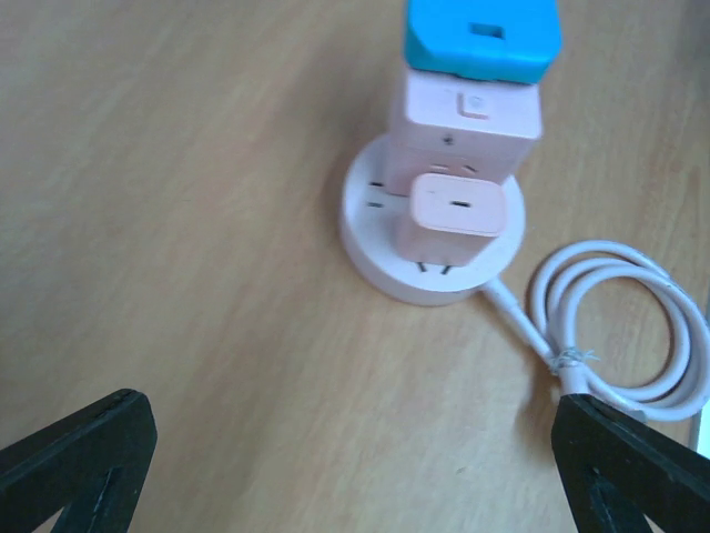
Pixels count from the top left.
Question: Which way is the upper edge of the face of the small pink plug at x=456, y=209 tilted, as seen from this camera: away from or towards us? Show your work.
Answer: Normal (right, down, forward): [0.10, -0.31, -0.95]
Result: away from us

